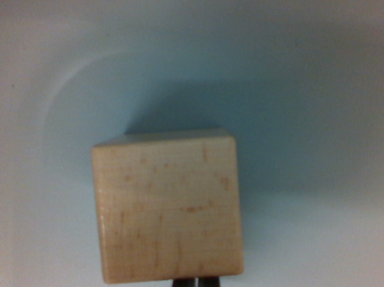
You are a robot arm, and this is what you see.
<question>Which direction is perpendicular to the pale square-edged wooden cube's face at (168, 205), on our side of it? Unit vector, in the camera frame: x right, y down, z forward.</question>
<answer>x=-0.02, y=0.06, z=-1.00</answer>
